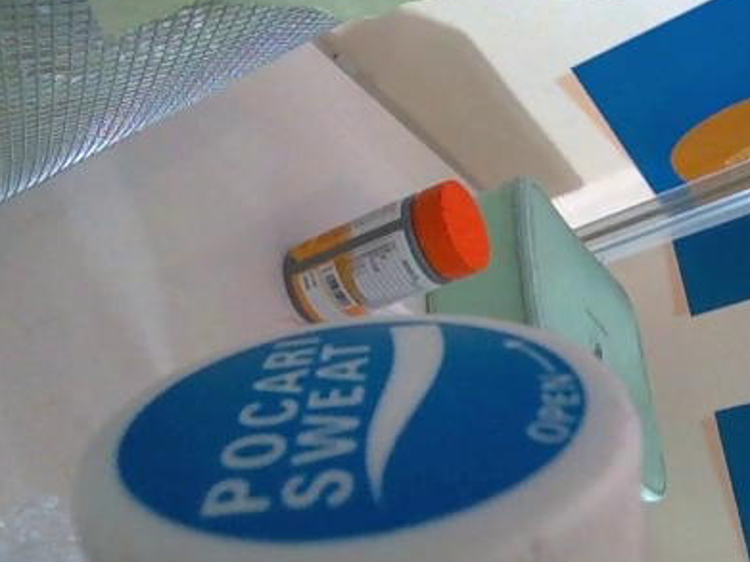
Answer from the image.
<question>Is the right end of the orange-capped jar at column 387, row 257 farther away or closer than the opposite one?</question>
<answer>closer</answer>
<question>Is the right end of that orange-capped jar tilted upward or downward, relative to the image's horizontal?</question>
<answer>up</answer>
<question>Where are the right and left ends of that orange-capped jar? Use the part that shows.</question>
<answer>column 484, row 219 and column 290, row 297</answer>
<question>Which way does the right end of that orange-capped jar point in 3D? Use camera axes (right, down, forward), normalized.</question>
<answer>x=0.82, y=-0.32, z=-0.46</answer>
